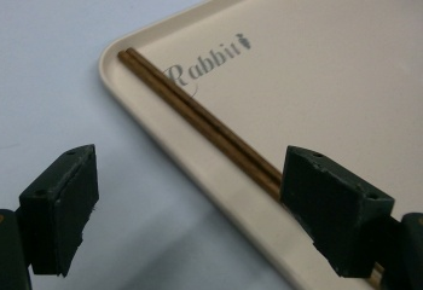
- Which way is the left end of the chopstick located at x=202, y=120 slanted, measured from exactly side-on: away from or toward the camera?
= away
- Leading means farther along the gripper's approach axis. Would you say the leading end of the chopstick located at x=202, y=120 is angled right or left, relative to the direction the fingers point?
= left
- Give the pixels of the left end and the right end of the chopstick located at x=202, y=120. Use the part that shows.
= x=121, y=49 and x=286, y=193
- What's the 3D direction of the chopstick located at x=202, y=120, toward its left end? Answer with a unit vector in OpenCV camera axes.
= [-0.72, -0.66, 0.21]
